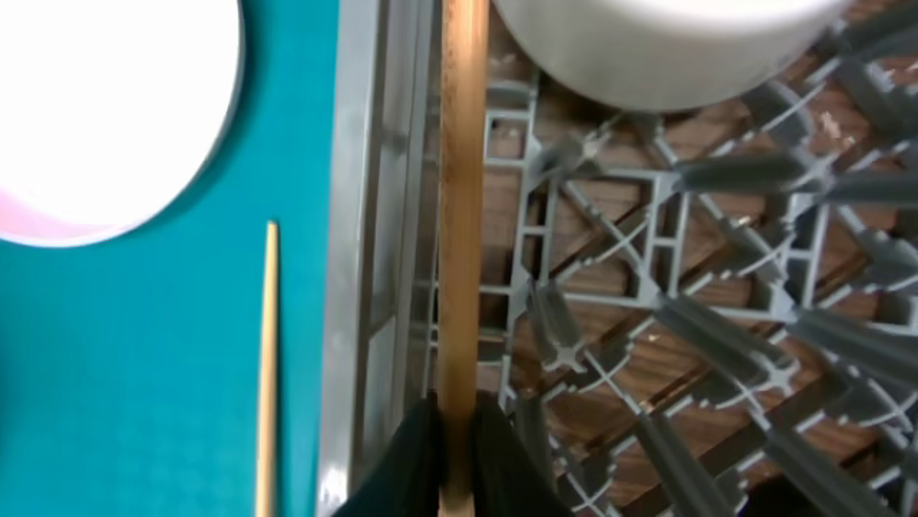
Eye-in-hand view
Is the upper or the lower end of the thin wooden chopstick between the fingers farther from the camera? the lower end
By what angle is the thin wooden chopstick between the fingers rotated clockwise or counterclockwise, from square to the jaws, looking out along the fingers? clockwise by 1°
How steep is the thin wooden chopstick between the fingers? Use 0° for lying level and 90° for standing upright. 0°
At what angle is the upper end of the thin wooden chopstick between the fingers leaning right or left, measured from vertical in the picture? right by 1°
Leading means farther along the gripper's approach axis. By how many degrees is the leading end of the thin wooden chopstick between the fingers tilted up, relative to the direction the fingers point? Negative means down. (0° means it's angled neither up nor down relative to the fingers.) 74
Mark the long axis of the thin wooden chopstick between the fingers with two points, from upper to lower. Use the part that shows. (x=464, y=0) and (x=455, y=513)
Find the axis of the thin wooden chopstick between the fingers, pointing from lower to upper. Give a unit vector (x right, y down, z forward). [0.02, -0.99, -0.16]
